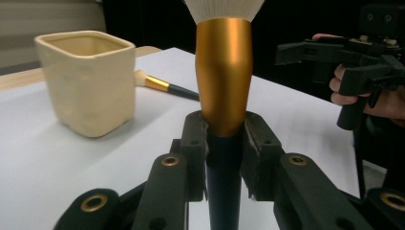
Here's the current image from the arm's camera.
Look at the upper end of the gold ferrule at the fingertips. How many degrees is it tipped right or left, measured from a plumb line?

left by 16 deg

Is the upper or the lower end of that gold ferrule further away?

lower

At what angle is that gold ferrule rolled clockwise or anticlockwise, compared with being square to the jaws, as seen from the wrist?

anticlockwise by 2 deg

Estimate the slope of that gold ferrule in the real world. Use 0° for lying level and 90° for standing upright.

69 deg

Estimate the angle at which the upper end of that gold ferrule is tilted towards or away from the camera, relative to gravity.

away by 14 deg

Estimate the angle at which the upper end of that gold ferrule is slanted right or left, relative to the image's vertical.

left by 1 deg

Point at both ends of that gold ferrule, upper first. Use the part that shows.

(223,19) and (224,135)

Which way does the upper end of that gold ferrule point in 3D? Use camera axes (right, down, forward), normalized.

(-0.04, -0.95, -0.30)

